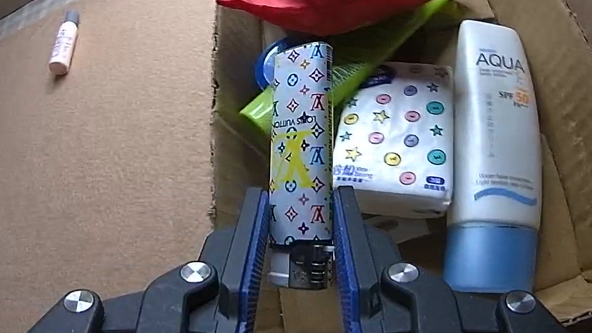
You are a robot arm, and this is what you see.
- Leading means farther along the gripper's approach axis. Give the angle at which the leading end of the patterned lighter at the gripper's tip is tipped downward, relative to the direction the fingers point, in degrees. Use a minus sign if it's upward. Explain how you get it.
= Ends: upper (304, 41); lower (298, 288)
Axis, lower to upper (right, down, forward): (0.03, -0.98, 0.21)
Fingers: (0.01, -0.42, 0.91)
Result: -53
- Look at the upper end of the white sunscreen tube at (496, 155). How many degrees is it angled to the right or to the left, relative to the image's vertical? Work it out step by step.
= Ends: upper (489, 18); lower (486, 292)
Result: To the right by 1 degree.
